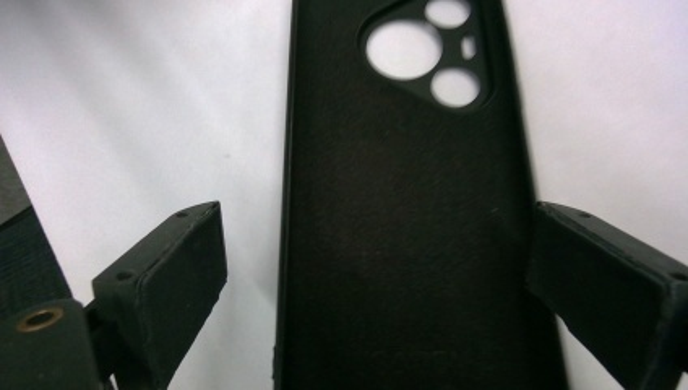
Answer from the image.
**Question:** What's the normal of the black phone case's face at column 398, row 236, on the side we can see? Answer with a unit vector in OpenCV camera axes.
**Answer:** [-0.02, -0.26, -0.97]

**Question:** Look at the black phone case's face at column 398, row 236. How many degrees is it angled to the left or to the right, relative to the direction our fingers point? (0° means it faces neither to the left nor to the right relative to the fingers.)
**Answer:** Left by 2 degrees

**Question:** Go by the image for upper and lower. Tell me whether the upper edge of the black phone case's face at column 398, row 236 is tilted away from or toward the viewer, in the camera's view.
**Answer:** Away

